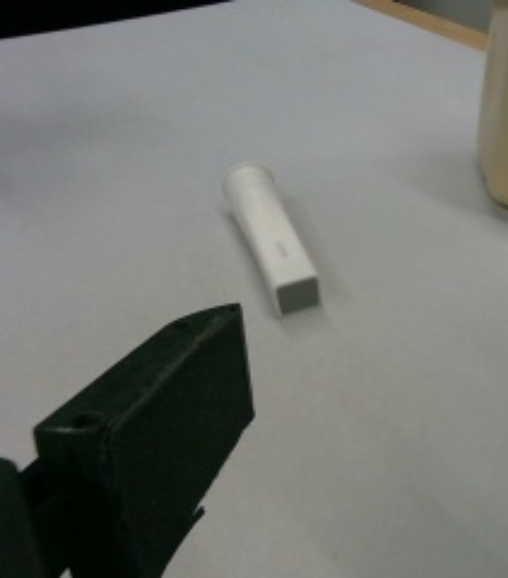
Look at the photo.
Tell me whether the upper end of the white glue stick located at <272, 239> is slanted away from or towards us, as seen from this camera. away
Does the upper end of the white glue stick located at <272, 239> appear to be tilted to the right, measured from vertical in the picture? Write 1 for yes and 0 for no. 0
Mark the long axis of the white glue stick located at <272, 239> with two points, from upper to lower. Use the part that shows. <238, 166> and <305, 309>
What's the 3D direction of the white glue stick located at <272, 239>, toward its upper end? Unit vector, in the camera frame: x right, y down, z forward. [-0.26, -0.68, 0.68]
